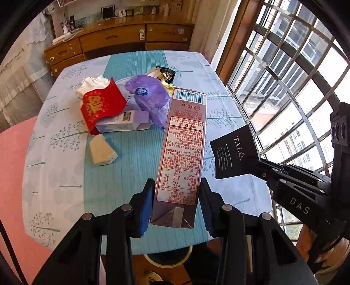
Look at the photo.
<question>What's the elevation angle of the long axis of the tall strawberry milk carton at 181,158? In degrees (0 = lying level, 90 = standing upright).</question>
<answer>11 deg.</answer>
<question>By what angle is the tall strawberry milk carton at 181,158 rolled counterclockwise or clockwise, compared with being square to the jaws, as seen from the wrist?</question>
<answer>8 deg CW.</answer>
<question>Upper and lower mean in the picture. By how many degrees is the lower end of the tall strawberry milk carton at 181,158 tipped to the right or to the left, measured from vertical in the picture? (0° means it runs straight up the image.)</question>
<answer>6 deg left.</answer>
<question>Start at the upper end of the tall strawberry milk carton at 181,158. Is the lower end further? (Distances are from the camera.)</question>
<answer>No.</answer>
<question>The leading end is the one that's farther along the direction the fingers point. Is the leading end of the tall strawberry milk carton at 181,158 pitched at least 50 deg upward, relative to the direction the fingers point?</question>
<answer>Yes.</answer>
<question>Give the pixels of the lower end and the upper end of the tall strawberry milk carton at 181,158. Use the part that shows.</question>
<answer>172,228 and 188,88</answer>
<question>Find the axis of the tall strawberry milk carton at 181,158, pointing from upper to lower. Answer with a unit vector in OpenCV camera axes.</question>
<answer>x=-0.12, y=0.95, z=-0.30</answer>
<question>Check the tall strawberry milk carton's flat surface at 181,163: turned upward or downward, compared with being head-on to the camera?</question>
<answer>Up.</answer>
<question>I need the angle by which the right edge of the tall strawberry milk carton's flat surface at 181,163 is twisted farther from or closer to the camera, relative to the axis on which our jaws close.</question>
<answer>5 deg farther.</answer>
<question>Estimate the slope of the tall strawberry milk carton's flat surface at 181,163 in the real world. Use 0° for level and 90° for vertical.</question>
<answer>11 deg.</answer>
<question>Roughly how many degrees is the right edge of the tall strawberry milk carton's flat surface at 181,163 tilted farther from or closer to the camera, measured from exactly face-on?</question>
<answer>9 deg farther.</answer>
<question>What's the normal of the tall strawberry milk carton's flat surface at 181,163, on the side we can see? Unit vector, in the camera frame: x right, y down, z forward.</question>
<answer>x=0.11, y=-0.29, z=-0.95</answer>
